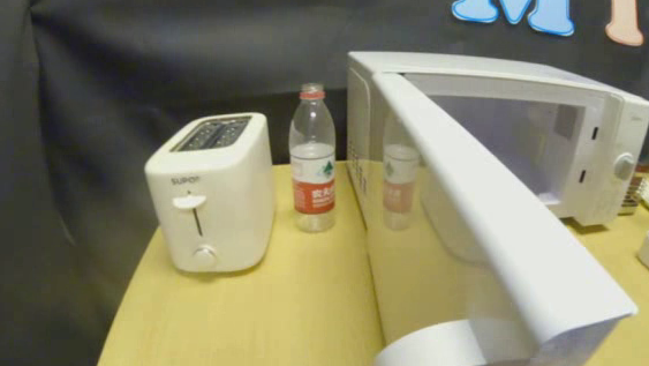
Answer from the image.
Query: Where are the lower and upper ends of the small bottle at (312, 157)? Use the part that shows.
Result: (317, 231) and (310, 83)
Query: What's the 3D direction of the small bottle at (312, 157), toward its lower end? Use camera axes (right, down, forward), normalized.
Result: (0.04, 0.97, 0.25)
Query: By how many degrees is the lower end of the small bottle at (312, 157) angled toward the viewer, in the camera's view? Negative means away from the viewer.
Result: -11
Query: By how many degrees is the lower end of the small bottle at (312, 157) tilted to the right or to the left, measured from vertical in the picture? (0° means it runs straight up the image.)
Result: 2 deg to the right
